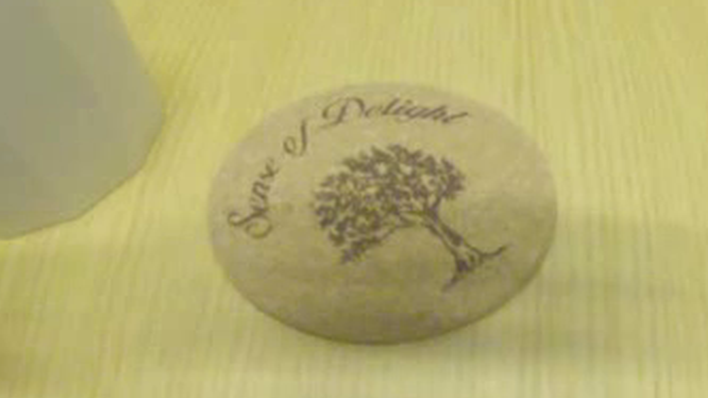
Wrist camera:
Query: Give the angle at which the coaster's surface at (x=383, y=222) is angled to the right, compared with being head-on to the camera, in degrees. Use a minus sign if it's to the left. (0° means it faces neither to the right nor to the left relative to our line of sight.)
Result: -1
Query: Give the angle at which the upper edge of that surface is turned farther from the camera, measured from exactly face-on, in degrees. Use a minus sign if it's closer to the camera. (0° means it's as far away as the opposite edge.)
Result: 33
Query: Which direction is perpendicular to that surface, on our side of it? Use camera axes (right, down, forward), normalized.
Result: (-0.05, -0.58, -0.81)
